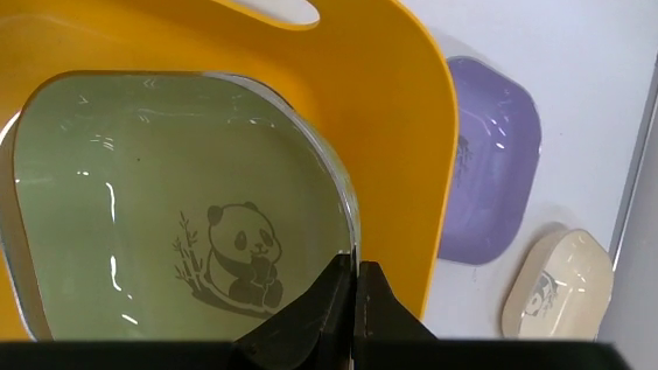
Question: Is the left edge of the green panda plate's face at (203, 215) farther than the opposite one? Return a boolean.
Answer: True

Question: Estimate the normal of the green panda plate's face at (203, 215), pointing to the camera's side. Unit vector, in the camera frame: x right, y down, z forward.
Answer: [-0.38, 0.03, -0.92]

